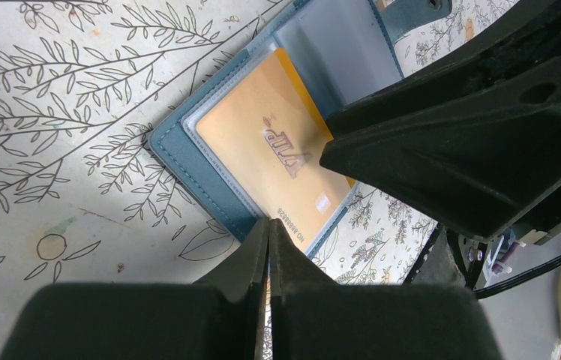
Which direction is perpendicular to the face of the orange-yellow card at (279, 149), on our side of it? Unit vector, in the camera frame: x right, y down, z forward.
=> x=0.61, y=0.11, z=-0.79
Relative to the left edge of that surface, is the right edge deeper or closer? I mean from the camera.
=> deeper
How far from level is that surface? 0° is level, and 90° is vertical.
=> 4°
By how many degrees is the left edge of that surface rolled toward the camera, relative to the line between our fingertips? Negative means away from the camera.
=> 36
